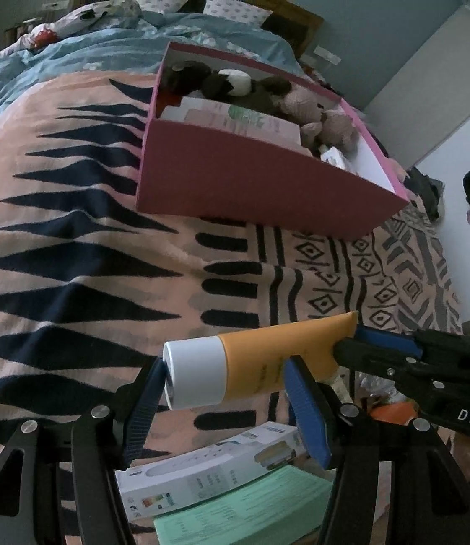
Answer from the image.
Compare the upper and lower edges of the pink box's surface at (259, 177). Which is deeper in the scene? Lower
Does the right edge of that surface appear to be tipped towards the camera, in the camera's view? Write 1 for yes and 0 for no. 0
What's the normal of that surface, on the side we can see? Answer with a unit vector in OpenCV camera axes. (0.10, 0.92, -0.38)
